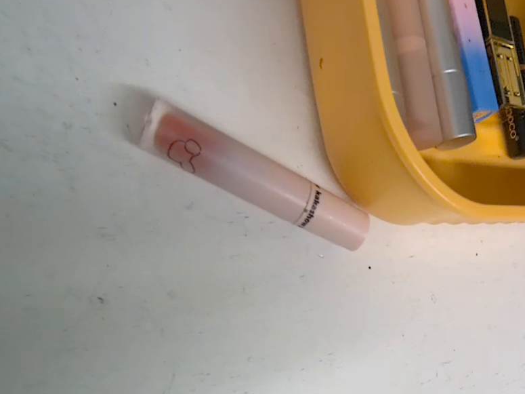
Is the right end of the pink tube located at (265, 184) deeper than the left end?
yes
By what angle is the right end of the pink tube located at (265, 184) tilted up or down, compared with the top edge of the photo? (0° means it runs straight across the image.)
down by 28°
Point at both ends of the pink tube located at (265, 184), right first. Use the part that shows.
(365, 237) and (145, 119)
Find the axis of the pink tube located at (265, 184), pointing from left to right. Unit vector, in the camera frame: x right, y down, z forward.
(0.88, 0.41, 0.23)
